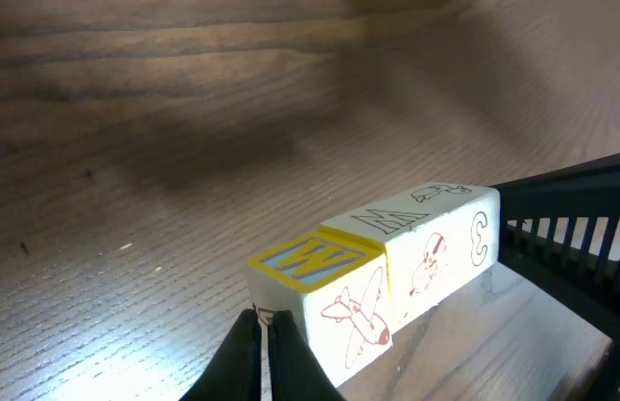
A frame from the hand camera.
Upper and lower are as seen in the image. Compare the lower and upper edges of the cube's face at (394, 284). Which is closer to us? upper
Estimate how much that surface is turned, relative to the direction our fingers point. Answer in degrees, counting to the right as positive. 33
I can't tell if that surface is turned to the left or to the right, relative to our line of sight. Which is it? right
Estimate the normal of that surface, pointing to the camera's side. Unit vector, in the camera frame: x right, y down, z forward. x=0.63, y=0.11, z=-0.77
